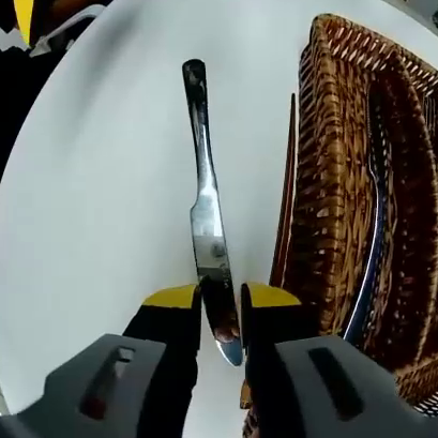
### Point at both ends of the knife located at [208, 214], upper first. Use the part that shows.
[192, 59] and [228, 366]

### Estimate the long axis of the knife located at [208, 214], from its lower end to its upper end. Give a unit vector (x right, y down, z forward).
[-0.12, -0.98, 0.13]

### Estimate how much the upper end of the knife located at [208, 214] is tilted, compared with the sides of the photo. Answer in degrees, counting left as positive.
7

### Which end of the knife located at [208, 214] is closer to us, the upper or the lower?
lower

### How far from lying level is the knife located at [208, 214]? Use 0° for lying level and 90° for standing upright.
1 degree

